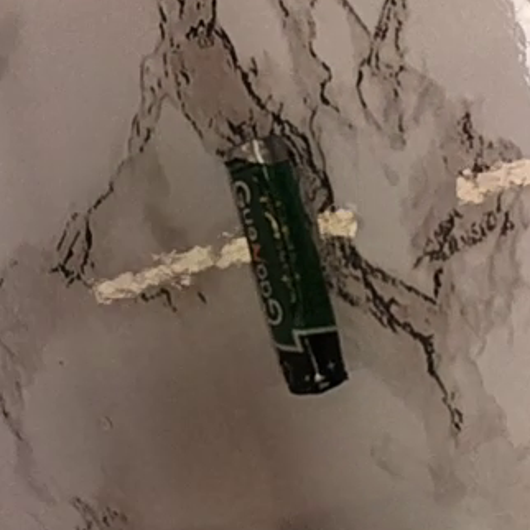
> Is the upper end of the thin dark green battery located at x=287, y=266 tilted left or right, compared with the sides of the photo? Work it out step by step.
Ends: upper x=254, y=139; lower x=321, y=392
Result: Left.
